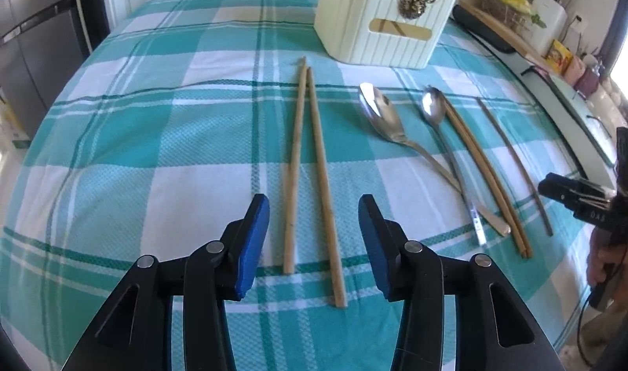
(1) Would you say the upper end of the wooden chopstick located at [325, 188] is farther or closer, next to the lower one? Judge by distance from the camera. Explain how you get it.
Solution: Ends: upper [308, 67]; lower [340, 308]
Axis, lower to upper (right, down, forward): [-0.09, -0.87, 0.49]
Result: farther
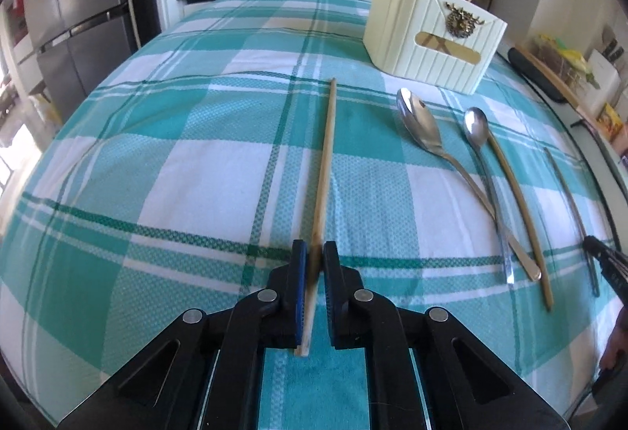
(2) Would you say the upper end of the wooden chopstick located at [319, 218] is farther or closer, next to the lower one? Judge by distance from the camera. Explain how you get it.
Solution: Ends: upper [334, 78]; lower [302, 356]
Axis, lower to upper (right, down, forward): [0.11, -0.87, 0.49]
Result: farther
